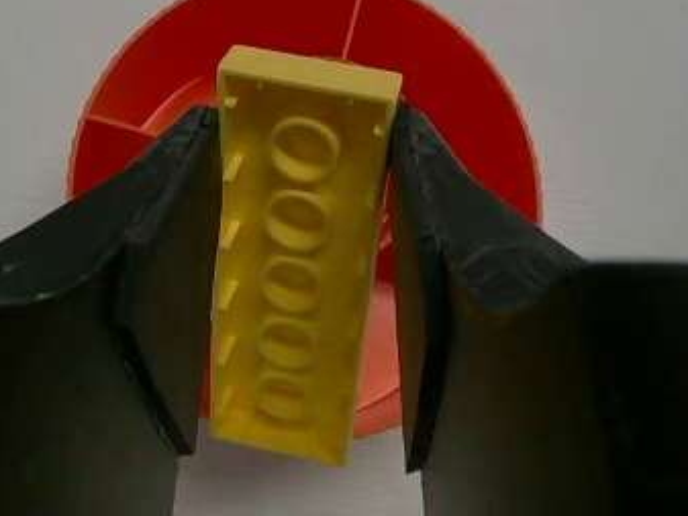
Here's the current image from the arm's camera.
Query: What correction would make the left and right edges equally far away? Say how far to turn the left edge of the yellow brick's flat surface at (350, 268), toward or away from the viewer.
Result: turn it 5 degrees toward the viewer
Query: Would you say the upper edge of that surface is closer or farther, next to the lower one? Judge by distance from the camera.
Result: closer
